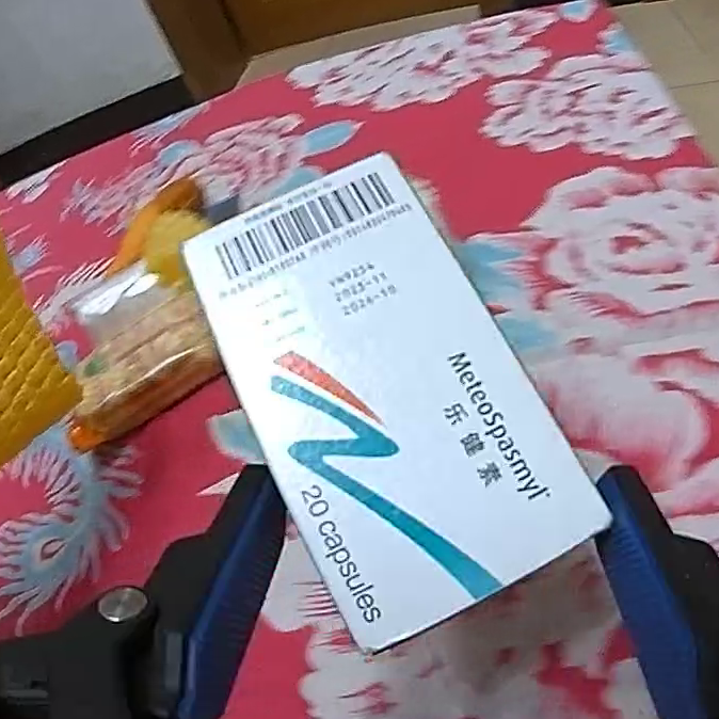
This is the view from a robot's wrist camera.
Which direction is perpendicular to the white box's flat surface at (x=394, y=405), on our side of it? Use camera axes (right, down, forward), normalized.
[-0.11, -0.32, -0.94]
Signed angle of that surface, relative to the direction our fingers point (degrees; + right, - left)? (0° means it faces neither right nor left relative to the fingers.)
-1
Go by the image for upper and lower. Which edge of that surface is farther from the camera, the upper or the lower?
The upper edge.
